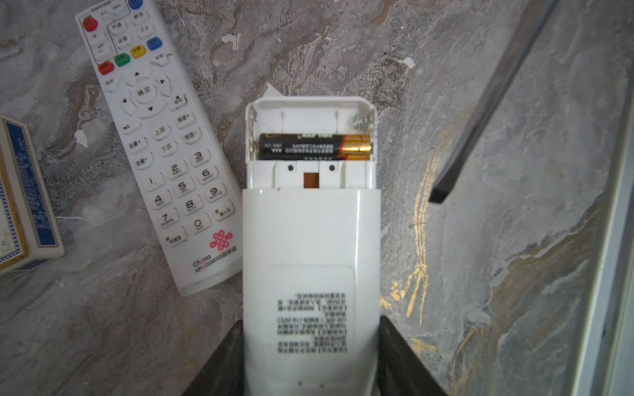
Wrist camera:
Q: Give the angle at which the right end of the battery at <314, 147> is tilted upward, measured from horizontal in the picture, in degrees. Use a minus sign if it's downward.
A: 0
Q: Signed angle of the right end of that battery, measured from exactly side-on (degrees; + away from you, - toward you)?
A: 1
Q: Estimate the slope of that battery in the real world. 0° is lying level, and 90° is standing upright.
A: 0 degrees
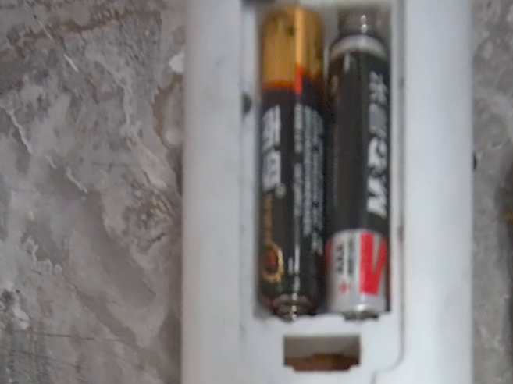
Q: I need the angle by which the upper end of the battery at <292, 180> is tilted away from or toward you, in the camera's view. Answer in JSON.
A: {"direction": "away", "degrees": 33}
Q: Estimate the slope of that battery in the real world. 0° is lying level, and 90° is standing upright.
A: 4 degrees
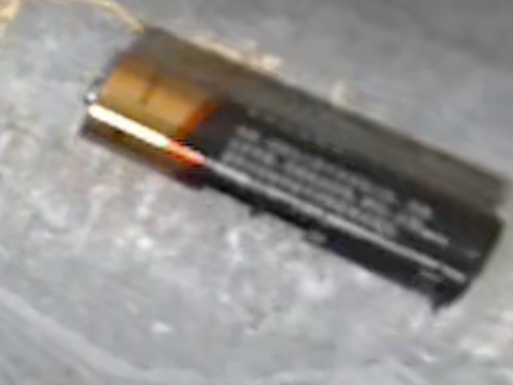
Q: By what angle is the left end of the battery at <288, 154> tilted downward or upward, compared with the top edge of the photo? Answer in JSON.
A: {"direction": "up", "degrees": 26}
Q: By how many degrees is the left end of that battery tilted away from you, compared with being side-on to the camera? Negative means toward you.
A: -4
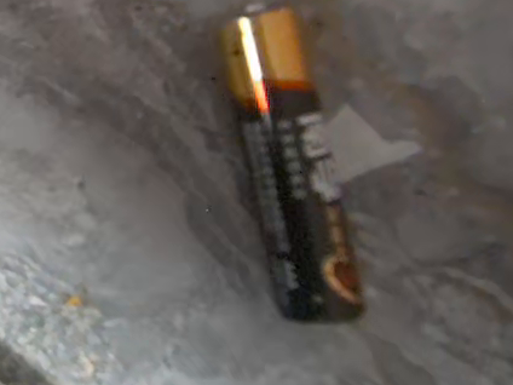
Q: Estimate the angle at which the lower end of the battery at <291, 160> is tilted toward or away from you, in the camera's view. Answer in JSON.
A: {"direction": "away", "degrees": 9}
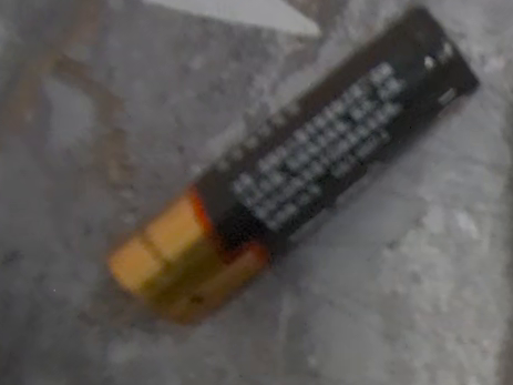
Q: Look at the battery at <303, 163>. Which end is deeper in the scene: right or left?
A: Left
